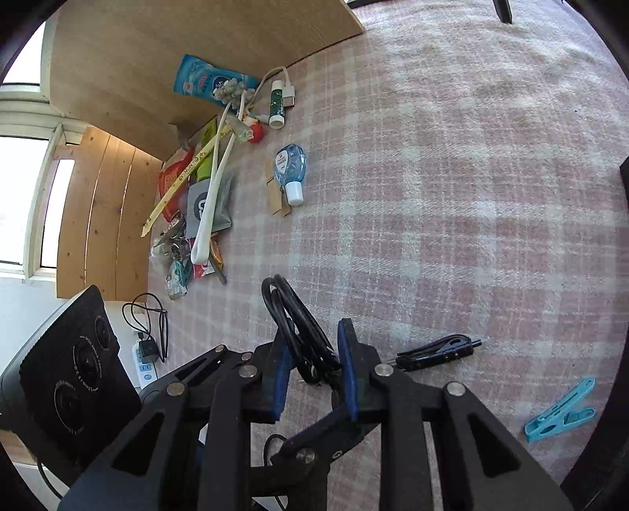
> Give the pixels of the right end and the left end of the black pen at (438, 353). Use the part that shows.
(480, 338) and (394, 364)
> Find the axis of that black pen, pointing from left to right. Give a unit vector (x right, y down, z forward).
x=0.81, y=-0.37, z=-0.45
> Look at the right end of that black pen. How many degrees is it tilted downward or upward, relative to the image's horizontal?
17 degrees up.
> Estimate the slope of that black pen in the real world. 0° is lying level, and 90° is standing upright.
6 degrees.
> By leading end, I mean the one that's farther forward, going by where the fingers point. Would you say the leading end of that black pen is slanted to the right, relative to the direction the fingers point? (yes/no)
No.
